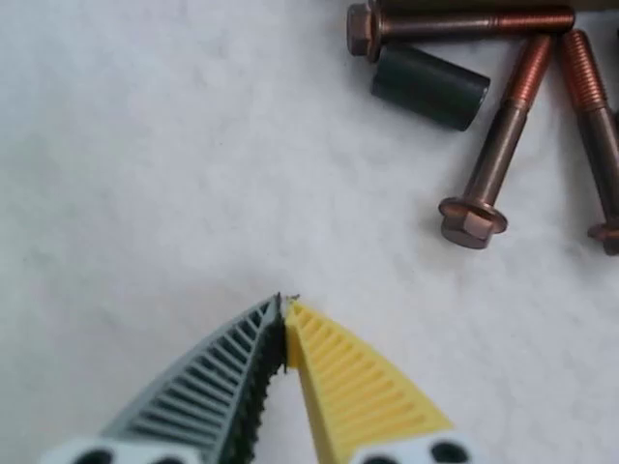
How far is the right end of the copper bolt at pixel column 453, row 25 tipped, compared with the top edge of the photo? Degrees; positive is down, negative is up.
-3

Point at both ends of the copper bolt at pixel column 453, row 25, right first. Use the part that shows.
column 574, row 21 and column 347, row 31

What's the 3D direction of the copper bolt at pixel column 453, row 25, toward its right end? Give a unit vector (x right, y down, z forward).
[0.99, -0.08, 0.06]

